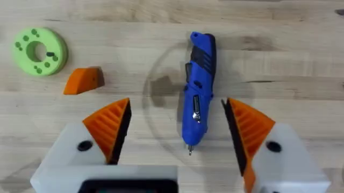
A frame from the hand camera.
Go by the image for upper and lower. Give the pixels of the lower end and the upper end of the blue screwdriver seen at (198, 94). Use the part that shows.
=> (191, 155) and (206, 32)
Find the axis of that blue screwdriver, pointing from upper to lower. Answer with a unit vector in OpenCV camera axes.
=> x=-0.11, y=0.99, z=0.10
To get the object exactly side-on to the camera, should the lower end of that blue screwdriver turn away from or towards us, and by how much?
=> turn it towards us by 4°
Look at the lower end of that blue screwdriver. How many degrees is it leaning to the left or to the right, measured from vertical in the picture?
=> to the left by 7°
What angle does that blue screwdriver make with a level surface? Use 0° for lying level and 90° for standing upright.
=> 3°
